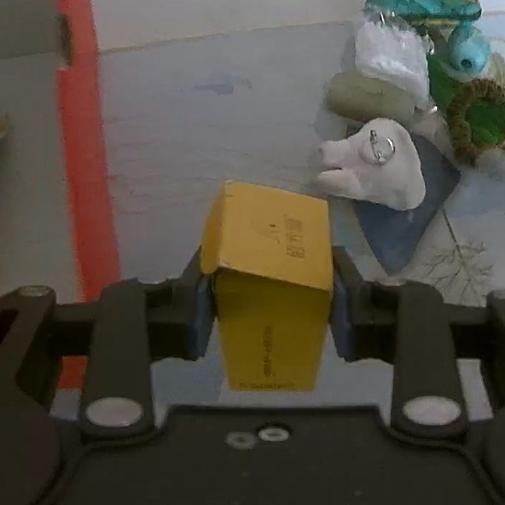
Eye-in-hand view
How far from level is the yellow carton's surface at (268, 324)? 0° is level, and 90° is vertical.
70°.
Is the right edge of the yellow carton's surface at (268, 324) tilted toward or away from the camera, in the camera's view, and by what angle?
Toward by 3°.
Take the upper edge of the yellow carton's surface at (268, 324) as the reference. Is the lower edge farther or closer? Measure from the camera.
Farther.
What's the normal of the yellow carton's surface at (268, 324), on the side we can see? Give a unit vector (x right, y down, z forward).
x=-0.05, y=0.72, z=-0.69
